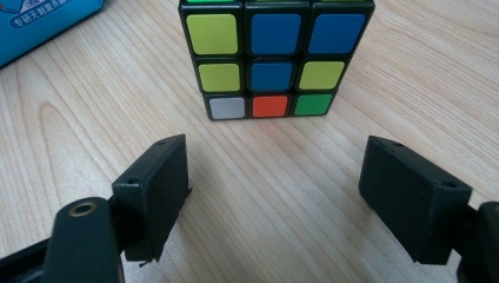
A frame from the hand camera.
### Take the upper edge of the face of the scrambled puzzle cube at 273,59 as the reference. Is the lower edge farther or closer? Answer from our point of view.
Farther

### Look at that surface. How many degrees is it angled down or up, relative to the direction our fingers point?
Down by 43°

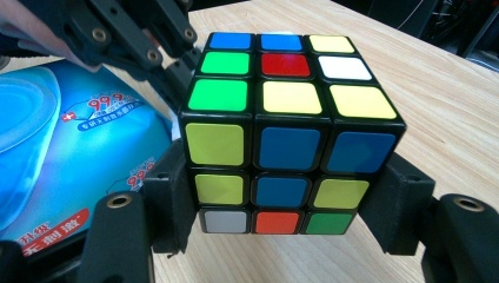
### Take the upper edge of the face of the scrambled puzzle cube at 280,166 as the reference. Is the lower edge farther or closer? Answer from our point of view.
Farther

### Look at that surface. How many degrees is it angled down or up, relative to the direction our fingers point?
Down by 24°

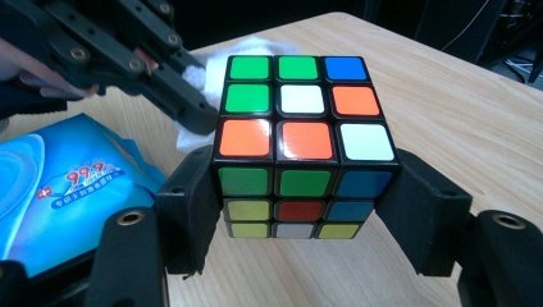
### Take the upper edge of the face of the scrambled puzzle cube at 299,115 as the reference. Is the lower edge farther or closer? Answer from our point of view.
Closer

